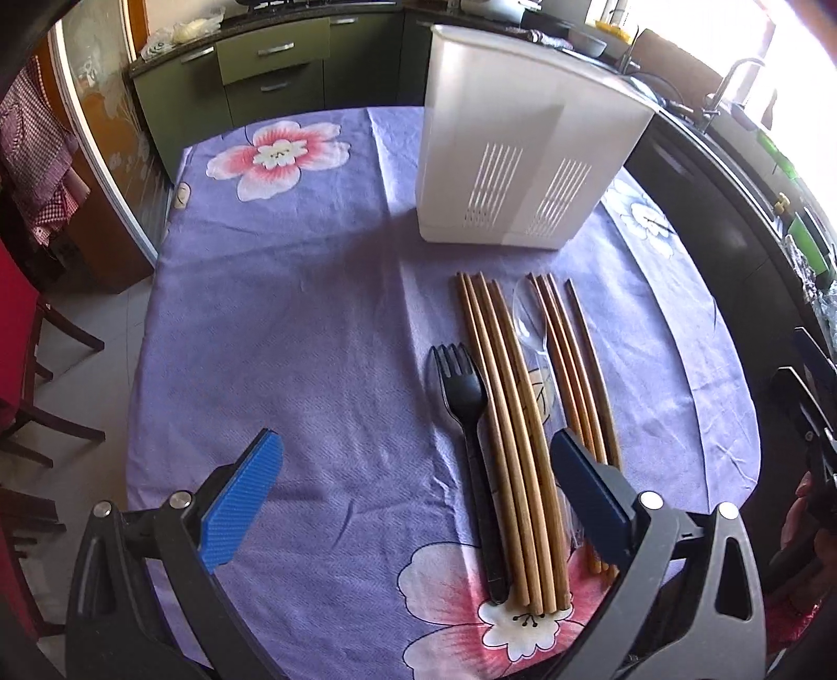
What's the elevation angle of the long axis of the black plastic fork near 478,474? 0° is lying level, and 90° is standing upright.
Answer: 4°.
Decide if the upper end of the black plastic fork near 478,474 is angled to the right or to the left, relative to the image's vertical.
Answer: Left.
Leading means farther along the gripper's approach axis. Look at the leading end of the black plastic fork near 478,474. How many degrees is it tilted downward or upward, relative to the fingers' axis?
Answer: Up by 54°.
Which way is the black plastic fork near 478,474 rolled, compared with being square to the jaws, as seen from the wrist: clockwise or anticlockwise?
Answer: Anticlockwise.
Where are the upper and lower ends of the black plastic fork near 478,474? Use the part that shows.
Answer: 453,342 and 498,605
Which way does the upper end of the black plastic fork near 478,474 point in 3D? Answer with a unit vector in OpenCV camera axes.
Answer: (-0.16, -0.92, 0.36)
